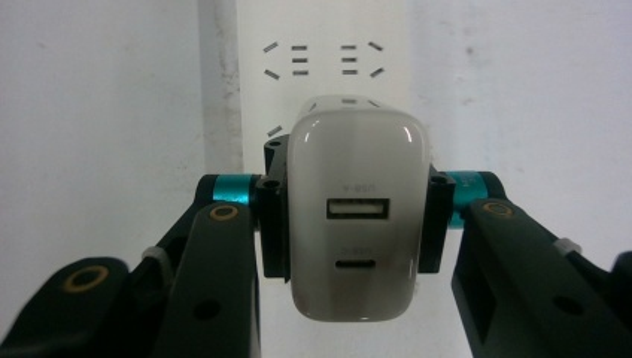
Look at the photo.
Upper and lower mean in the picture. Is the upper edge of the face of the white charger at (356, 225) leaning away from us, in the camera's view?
No.
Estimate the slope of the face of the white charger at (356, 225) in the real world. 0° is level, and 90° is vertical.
16 deg.
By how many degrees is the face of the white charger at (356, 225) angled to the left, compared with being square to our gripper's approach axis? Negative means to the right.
1
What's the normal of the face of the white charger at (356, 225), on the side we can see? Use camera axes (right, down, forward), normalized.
[0.00, 0.24, -0.97]
